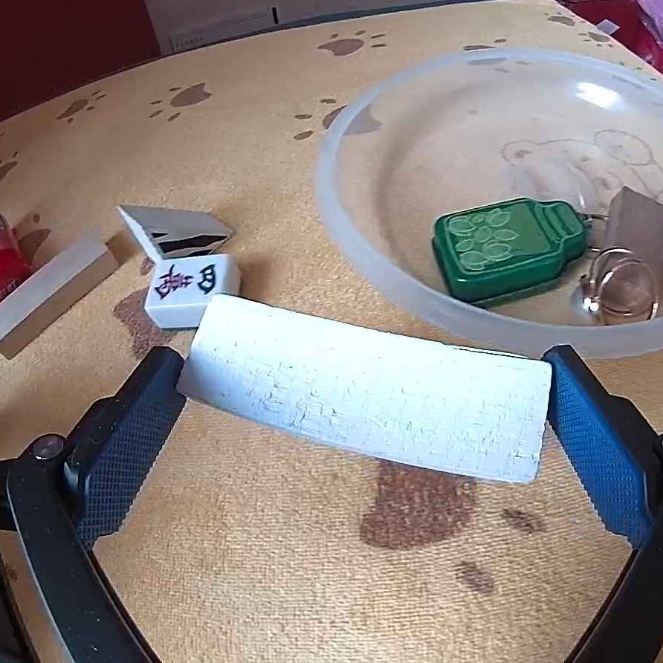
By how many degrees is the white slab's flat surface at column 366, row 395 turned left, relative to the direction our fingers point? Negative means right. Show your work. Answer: Normal (right, down, forward): [-0.19, -0.25, -0.95]
Fingers: [0.07, -0.48, 0.88]
Result: 10
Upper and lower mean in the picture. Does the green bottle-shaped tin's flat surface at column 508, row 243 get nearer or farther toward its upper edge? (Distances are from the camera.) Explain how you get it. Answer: Normal (right, down, forward): [-0.22, -0.54, -0.81]
Result: Farther
